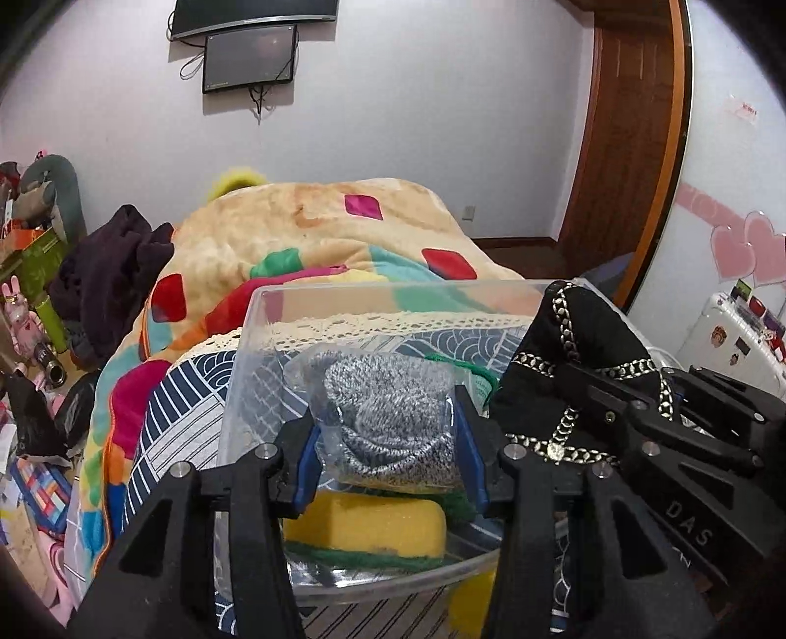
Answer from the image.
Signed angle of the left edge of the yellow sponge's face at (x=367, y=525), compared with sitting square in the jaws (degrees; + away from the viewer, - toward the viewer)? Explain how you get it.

Normal (right, down, forward): x=0.01, y=-0.83, z=-0.55
Line between the fingertips: x=1.00, y=0.01, z=0.01
Result: 0

